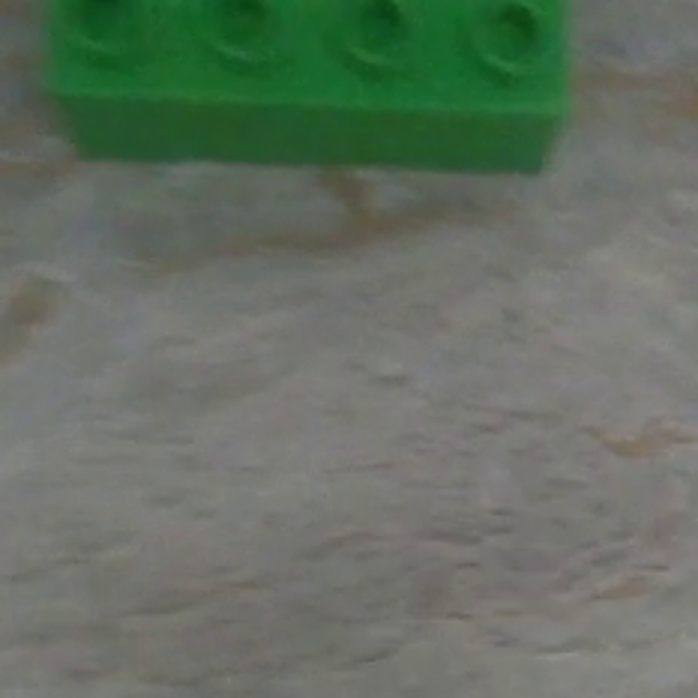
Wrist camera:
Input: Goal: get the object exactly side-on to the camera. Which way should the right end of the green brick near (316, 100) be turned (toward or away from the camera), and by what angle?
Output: turn it 1° away from the camera
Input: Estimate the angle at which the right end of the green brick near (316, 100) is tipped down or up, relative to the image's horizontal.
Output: 1° down
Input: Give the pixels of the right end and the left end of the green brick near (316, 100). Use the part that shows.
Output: (567, 105) and (50, 95)
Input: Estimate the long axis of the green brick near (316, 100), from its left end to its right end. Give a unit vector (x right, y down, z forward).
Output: x=1.00, y=-0.02, z=0.00
